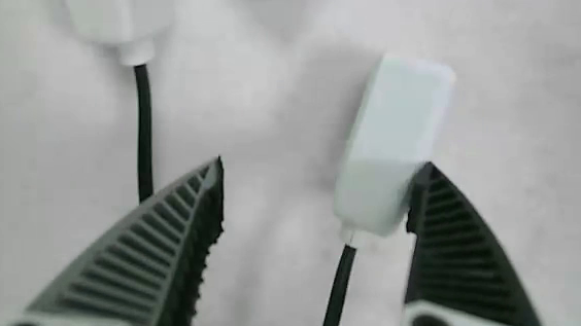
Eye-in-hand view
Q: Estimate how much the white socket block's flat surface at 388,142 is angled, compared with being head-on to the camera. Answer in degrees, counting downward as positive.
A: 11
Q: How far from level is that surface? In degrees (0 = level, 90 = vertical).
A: 25 degrees
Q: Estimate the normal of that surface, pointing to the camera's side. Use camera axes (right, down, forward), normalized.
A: x=-0.24, y=0.24, z=-0.94
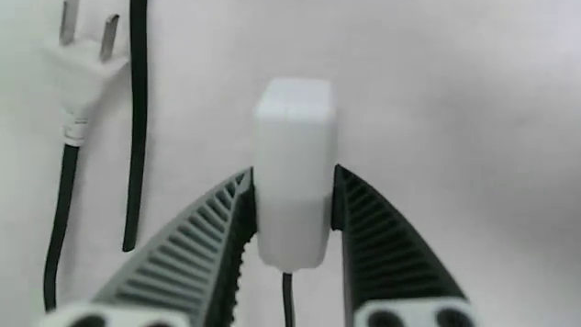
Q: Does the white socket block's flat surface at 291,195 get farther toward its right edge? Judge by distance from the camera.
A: nope
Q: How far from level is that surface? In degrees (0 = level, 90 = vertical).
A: 12 degrees
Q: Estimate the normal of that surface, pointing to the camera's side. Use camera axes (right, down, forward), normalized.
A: x=-0.14, y=0.53, z=-0.84
